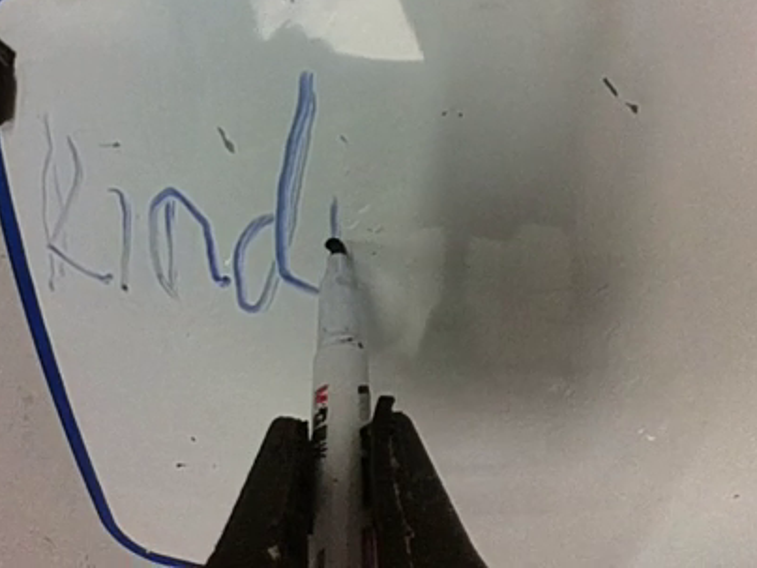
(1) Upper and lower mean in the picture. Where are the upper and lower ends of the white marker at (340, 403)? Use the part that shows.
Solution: (342, 239) and (338, 567)
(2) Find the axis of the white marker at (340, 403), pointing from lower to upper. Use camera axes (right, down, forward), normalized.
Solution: (-0.05, -0.52, 0.85)
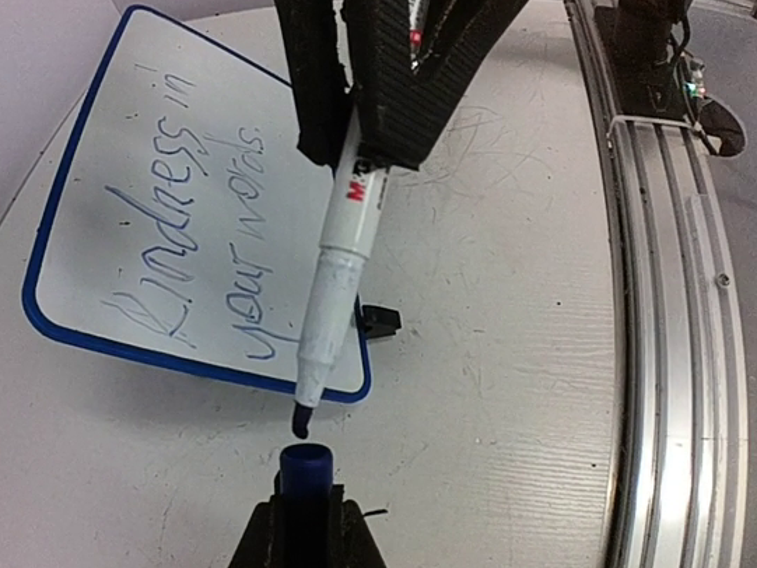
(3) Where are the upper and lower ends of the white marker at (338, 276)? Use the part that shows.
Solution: (375, 115) and (298, 437)
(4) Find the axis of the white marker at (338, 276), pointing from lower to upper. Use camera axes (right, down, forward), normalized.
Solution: (0.23, -0.97, -0.01)
